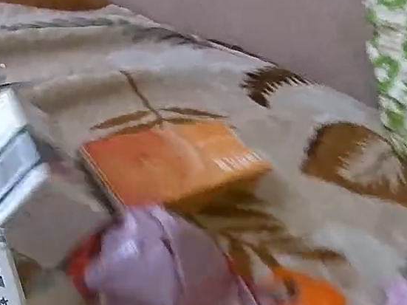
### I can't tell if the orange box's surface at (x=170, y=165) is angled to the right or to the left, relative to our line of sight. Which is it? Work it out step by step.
Normal (right, down, forward): (0.31, -0.78, -0.55)
Result: Right

